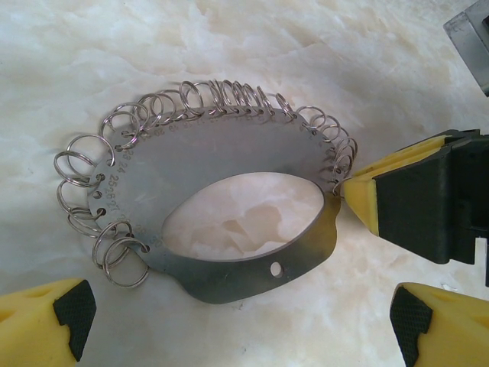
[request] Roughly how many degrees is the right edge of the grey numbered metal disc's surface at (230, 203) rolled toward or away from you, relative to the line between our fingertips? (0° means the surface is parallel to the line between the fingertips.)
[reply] 23 deg away from me.
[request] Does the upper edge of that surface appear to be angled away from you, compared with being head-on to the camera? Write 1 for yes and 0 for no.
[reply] 1
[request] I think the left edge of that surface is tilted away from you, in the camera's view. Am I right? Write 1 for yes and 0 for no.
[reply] 0
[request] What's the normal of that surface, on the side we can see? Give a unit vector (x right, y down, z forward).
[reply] x=0.40, y=-0.39, z=-0.83
